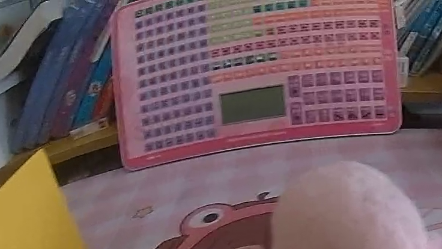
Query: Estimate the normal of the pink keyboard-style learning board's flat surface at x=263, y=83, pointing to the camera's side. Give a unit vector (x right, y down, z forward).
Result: (-0.21, -0.07, -0.98)
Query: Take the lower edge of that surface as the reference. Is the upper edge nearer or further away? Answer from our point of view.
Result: further away
